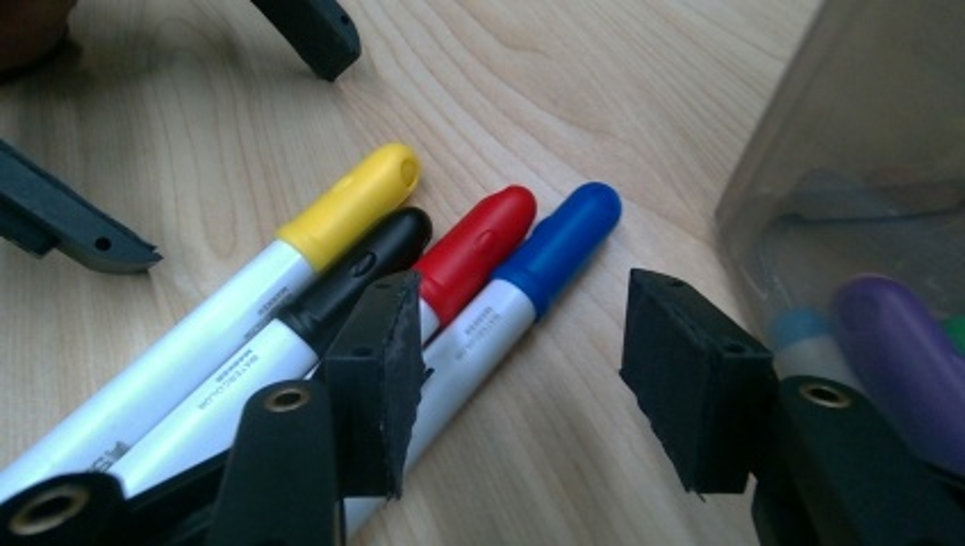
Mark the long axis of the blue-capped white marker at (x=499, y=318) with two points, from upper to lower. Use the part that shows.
(x=607, y=185) and (x=388, y=454)

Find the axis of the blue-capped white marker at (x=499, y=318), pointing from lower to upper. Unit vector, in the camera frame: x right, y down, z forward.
[0.60, -0.68, 0.43]

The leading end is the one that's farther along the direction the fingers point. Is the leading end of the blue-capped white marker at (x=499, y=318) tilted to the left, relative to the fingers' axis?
no

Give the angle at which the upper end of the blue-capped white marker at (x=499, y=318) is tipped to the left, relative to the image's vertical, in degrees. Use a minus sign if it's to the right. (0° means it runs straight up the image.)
-39

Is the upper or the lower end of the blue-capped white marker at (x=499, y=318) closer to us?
the lower end

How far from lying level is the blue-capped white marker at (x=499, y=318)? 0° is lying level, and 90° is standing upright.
2°

